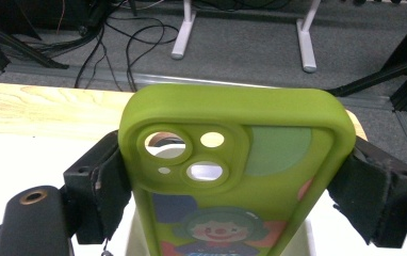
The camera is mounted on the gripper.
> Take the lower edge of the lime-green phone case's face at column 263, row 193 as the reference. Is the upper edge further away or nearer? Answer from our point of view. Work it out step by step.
Normal (right, down, forward): [-0.01, 0.61, -0.80]
Result: nearer
